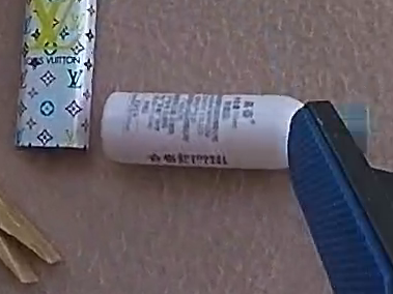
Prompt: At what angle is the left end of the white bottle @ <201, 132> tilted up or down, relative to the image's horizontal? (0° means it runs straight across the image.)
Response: up by 3°

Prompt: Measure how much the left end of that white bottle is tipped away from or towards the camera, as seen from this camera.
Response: away from the camera by 8°

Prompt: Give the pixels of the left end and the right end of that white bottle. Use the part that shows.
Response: <100, 124> and <301, 136>

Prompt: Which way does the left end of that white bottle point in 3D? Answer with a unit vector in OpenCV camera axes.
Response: [-0.99, -0.07, 0.14]

